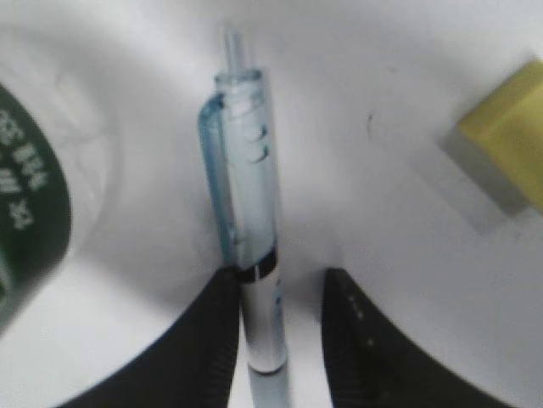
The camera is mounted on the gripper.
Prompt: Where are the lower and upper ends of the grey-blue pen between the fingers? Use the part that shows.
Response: (269, 372) and (223, 26)

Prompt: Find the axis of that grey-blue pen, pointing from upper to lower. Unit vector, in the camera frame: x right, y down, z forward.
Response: x=0.11, y=0.93, z=0.34

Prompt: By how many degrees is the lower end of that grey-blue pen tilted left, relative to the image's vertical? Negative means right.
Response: -8

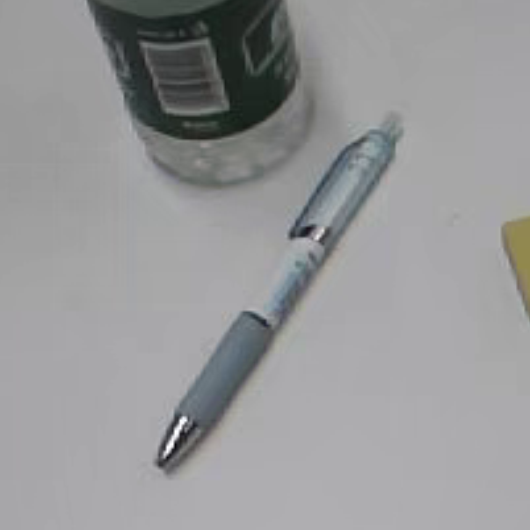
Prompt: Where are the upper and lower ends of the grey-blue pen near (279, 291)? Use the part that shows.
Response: (394, 113) and (163, 469)

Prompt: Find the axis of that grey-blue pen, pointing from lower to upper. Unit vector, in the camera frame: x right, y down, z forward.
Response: x=0.48, y=-0.72, z=0.50

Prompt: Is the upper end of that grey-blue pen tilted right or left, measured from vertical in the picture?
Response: right

